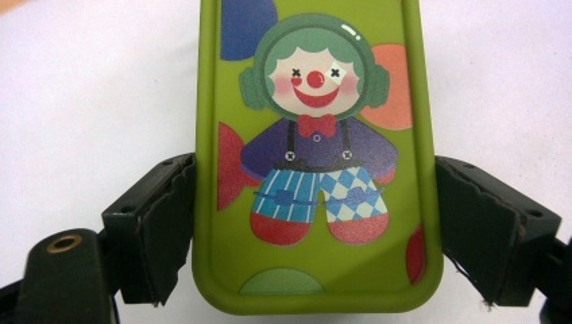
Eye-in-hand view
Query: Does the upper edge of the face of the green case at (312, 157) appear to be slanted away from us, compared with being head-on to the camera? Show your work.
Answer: Normal (right, down, forward): [0.02, -0.15, -0.99]
Result: yes
